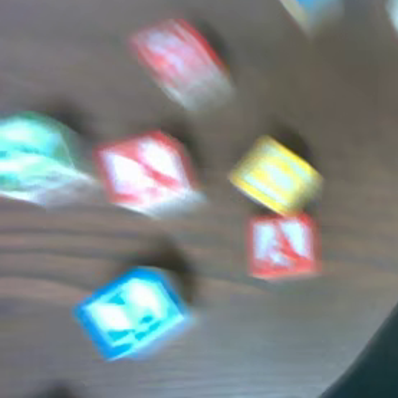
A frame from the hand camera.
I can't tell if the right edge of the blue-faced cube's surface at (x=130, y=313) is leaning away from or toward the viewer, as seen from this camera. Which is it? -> Toward
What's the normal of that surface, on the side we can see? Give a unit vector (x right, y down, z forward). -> [-0.19, -0.16, -0.97]
